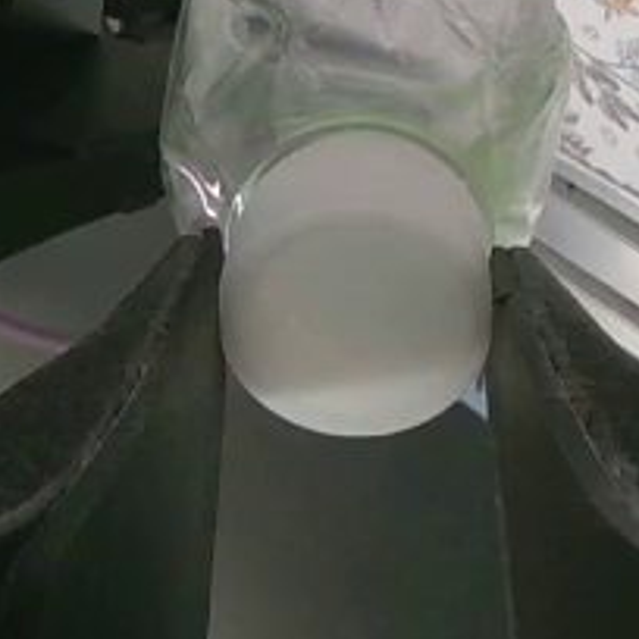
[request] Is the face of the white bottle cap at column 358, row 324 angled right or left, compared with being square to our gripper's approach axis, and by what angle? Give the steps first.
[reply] Normal (right, down, forward): (-0.03, 0.49, -0.87)
Fingers: (0.03, -0.86, 0.51)
Result: 1 degree right
